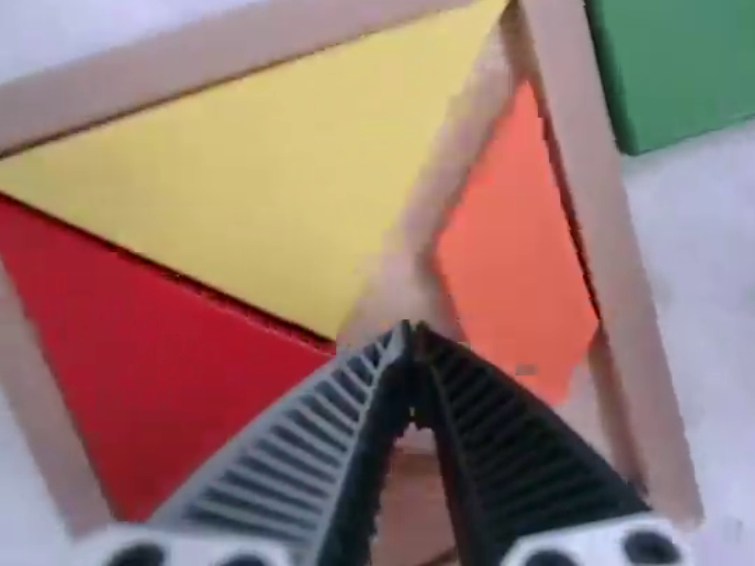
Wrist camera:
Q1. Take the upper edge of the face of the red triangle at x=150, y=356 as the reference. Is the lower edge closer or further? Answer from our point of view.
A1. further

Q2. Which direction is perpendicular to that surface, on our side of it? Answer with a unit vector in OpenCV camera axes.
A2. [-0.05, 0.36, -0.93]

